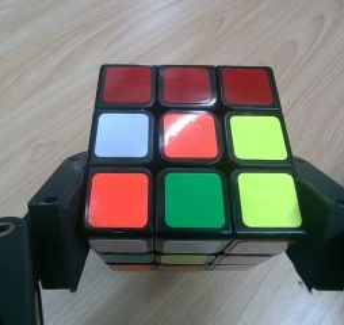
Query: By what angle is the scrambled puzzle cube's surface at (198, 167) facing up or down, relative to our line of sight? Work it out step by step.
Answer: Normal (right, down, forward): (0.05, -0.42, -0.91)
Result: 24 degrees up
